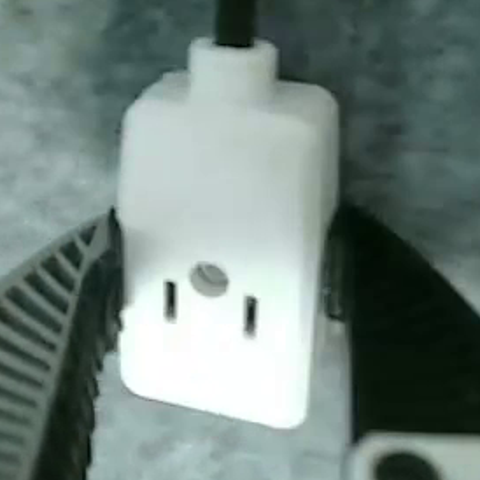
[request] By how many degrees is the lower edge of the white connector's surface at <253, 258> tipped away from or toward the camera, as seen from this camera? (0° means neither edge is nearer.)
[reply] away from the camera by 25 deg
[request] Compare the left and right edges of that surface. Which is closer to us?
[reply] the right edge
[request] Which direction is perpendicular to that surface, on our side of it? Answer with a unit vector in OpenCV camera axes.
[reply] [-0.28, 0.39, -0.88]
